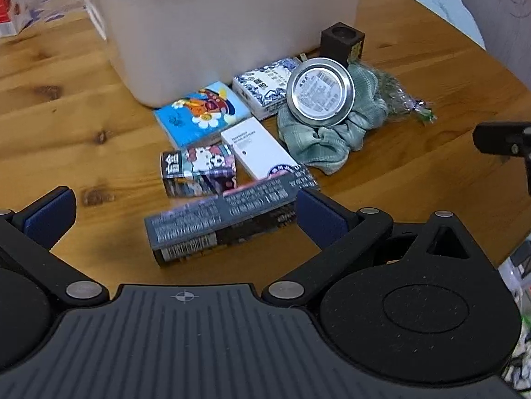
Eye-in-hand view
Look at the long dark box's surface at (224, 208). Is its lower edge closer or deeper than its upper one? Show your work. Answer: Normal (right, down, forward): [0.05, -0.56, -0.83]
Result: Closer
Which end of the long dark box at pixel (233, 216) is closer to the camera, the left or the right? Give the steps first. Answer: Ends: right (316, 181); left (149, 246)
Axis, left to right (right, down, forward): [0.89, -0.36, 0.28]
Result: Left
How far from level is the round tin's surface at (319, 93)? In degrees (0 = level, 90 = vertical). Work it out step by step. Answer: Normal (right, down, forward): [-0.25, 0.19, -0.95]
Up: [0.05, -0.54, -0.84]
Result: 47 degrees
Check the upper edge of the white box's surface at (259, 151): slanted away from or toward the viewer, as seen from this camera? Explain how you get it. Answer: Normal (right, down, forward): [0.05, -0.50, -0.86]
Result: Away
